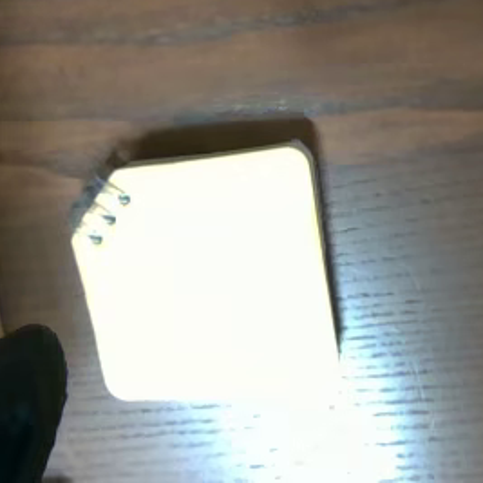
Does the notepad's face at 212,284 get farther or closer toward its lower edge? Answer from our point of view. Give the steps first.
Normal (right, down, forward): [-0.19, 0.34, -0.92]
Result: farther
